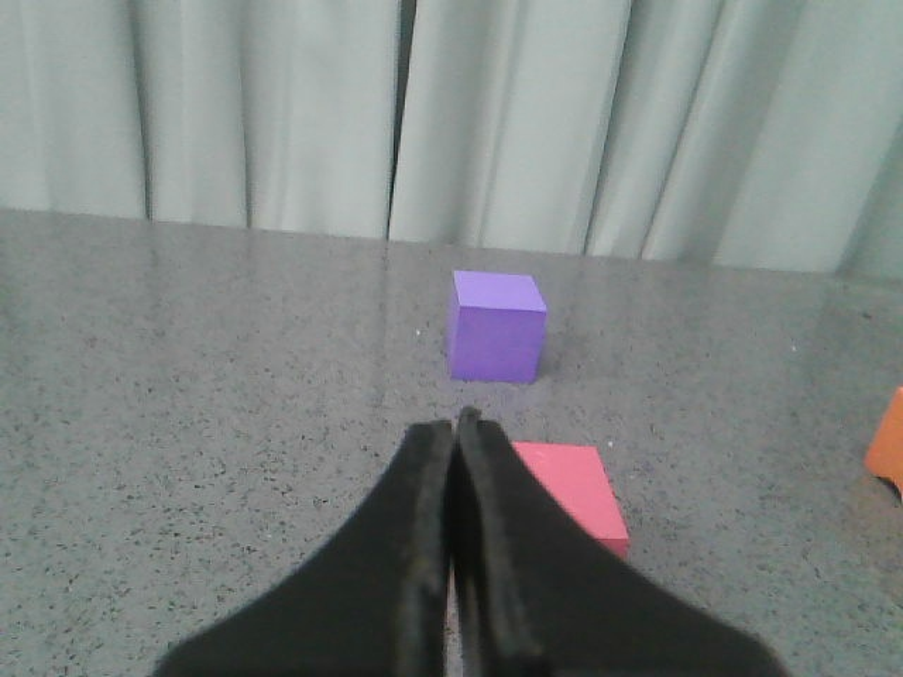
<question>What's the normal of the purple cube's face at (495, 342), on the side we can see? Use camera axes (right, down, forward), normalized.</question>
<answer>x=0.07, y=0.51, z=-0.86</answer>
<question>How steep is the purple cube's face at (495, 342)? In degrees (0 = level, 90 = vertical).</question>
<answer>89°</answer>
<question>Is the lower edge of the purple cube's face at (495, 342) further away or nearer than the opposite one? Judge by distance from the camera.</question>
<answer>further away</answer>
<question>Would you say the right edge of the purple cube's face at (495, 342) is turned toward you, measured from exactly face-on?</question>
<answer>nope</answer>
